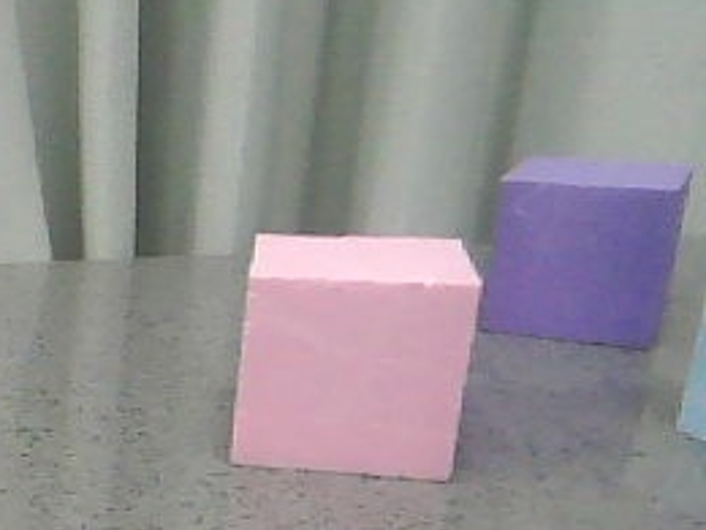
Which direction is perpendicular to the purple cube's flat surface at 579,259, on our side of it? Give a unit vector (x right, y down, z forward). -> (-0.28, 0.19, -0.94)
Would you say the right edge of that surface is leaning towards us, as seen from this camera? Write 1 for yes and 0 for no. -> 1
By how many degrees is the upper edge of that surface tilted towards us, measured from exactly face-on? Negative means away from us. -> 11
